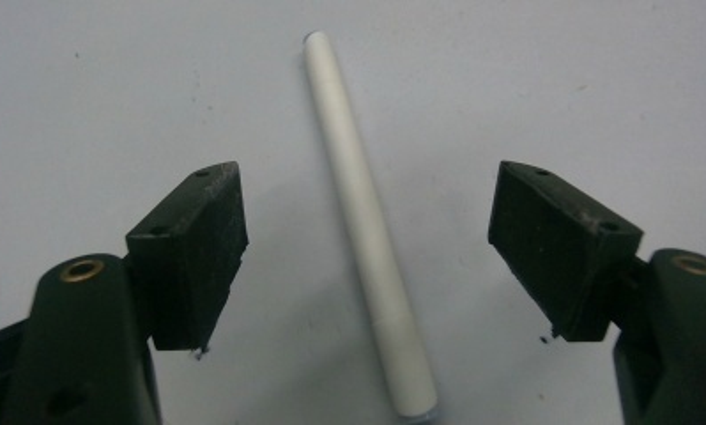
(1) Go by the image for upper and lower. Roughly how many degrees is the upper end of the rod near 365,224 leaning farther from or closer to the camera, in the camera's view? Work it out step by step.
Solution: Ends: upper 311,33; lower 421,423
Axis, lower to upper (right, down, forward): [-0.25, -0.90, 0.36]
Result: farther by 24 deg
